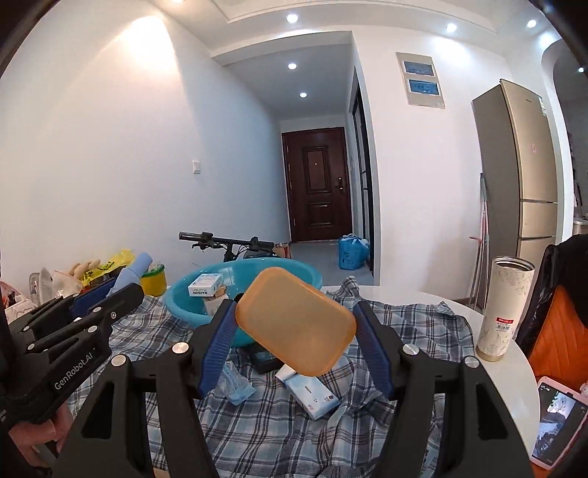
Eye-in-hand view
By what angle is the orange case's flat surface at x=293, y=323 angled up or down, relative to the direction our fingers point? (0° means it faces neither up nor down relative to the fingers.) up by 39°
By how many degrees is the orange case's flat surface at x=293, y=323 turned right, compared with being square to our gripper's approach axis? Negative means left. -16
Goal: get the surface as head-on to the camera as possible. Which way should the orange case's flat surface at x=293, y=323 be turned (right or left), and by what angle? turn it right by 12°
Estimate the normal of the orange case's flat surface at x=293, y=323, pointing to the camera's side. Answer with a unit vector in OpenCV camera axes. x=-0.21, y=-0.42, z=-0.88
